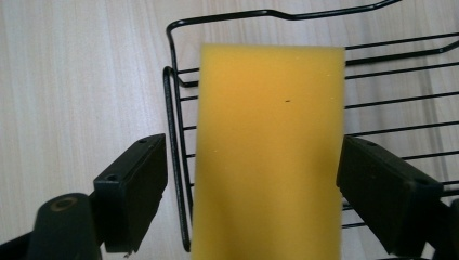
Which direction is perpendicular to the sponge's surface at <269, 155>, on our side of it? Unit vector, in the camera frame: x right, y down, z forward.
[-0.05, -0.04, -1.00]
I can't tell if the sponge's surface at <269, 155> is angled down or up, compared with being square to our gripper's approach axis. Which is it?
up
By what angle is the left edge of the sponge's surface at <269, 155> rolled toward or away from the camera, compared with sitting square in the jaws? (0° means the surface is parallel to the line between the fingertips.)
away from the camera by 3 degrees
